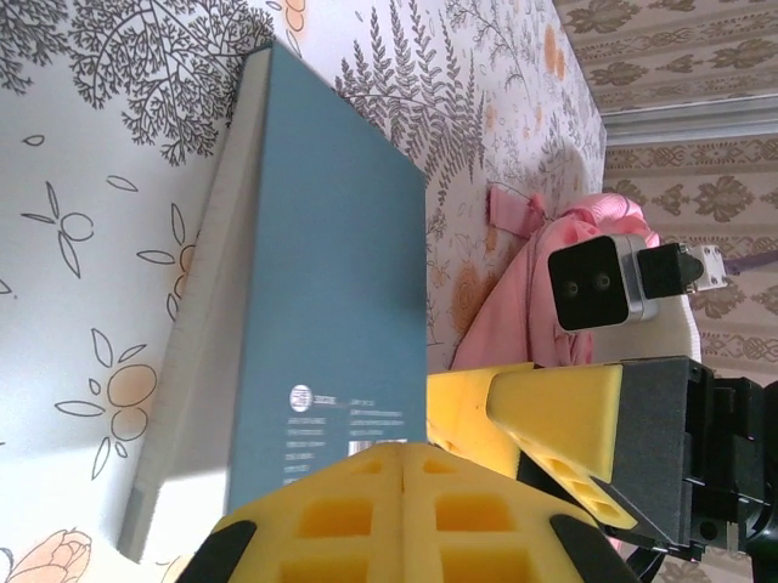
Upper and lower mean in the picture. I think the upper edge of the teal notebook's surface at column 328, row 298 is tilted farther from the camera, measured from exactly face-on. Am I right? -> yes
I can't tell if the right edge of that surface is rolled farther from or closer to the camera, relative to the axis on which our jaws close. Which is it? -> farther from the camera
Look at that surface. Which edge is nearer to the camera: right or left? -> the left edge
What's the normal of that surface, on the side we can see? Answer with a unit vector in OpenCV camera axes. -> (0.83, -0.11, -0.54)
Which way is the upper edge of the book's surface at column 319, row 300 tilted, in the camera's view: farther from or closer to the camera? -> farther from the camera
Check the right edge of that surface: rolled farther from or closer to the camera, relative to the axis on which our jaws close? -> farther from the camera
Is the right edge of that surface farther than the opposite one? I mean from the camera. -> yes
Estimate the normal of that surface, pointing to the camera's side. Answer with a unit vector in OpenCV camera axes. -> (0.83, -0.11, -0.54)
